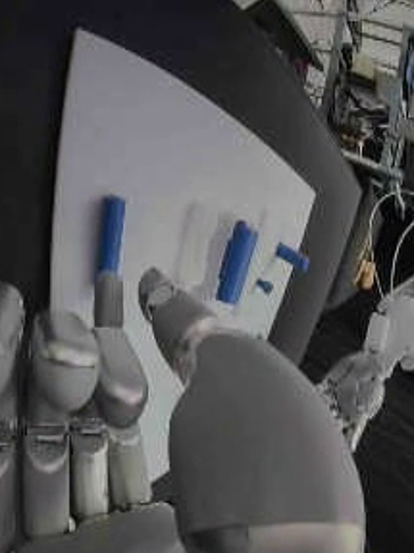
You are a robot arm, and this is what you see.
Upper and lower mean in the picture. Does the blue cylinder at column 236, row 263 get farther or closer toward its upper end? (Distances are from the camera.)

Closer

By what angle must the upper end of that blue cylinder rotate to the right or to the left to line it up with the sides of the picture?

Turn it 15° to the left

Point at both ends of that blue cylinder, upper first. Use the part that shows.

column 247, row 222 and column 225, row 302

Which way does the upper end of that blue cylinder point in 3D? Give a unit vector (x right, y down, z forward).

x=0.28, y=-0.92, z=-0.26

